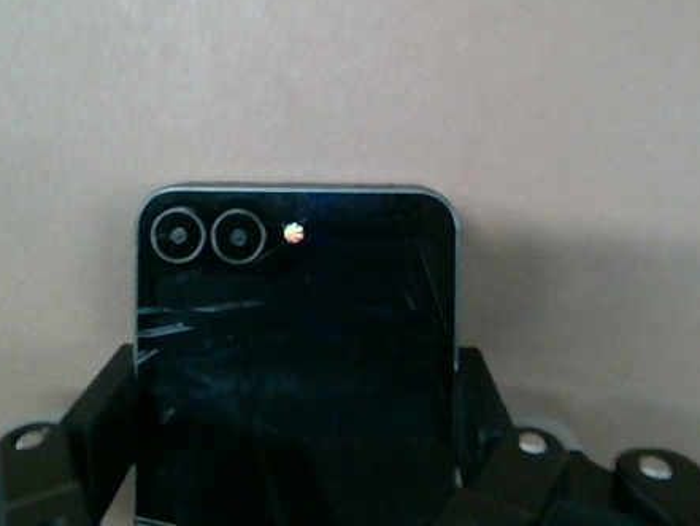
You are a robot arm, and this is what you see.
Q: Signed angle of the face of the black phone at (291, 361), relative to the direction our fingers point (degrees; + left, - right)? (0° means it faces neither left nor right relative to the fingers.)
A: -1
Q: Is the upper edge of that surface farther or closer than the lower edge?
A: Closer.
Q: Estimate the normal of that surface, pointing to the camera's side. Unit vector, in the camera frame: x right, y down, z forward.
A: x=0.02, y=0.15, z=-0.99
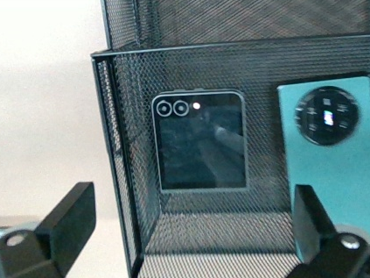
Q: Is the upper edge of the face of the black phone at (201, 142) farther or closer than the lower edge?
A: Closer.
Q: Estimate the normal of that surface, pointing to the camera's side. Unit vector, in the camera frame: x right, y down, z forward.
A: x=-0.16, y=0.41, z=-0.90
